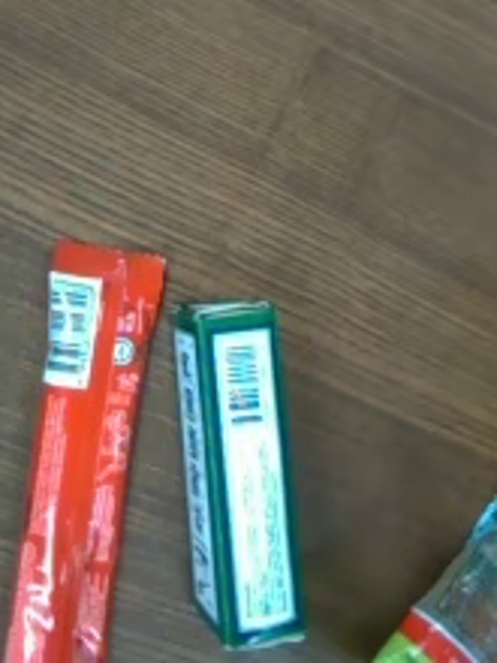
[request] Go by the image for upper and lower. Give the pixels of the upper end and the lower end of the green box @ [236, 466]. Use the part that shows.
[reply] [222, 302] and [252, 647]
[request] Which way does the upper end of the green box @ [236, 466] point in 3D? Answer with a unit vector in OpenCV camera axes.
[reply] (-0.08, -0.99, -0.15)
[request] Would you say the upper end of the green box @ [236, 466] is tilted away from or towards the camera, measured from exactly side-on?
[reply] Towards the camera
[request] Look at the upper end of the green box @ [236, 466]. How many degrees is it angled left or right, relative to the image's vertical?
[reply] 5 degrees left
